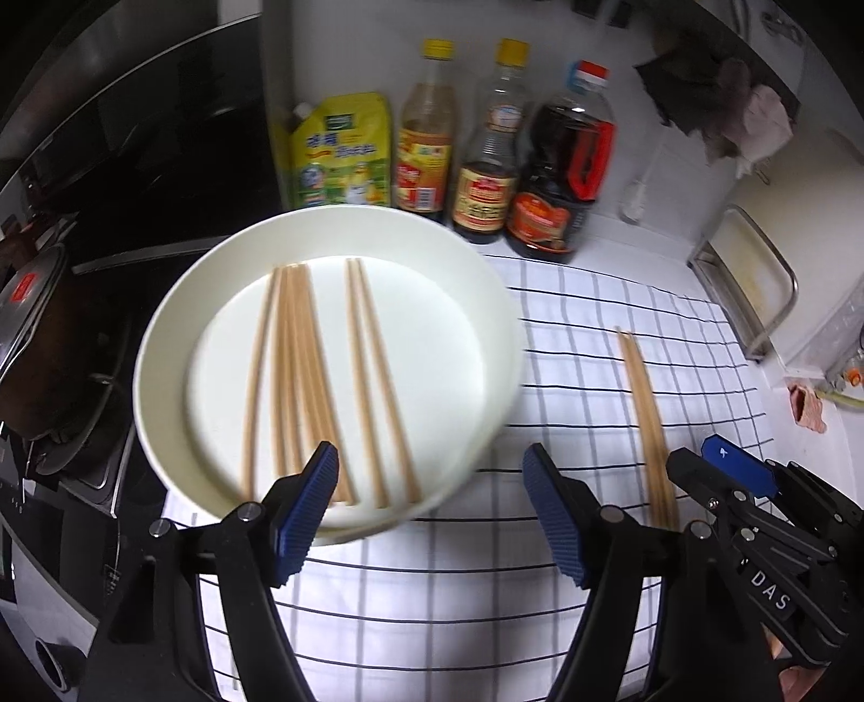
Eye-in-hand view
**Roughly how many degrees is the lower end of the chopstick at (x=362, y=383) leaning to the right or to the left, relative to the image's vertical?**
To the right by 8°

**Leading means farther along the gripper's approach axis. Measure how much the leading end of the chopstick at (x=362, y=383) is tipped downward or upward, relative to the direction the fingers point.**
Upward by 42°

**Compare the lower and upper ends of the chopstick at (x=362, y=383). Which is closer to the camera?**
The lower end

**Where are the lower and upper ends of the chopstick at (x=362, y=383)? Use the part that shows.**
(x=382, y=508) and (x=349, y=258)

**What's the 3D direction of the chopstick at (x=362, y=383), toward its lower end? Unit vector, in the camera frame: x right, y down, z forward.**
(0.22, 0.81, -0.55)

